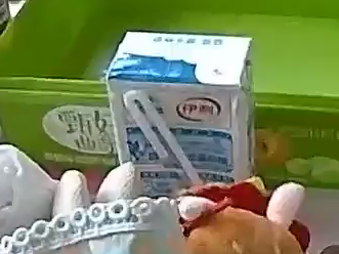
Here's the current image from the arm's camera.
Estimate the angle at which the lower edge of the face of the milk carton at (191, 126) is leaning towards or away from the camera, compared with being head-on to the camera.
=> Away by 38°
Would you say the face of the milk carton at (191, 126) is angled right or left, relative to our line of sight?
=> Left
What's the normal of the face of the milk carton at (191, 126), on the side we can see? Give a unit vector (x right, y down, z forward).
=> x=-0.18, y=0.61, z=-0.77
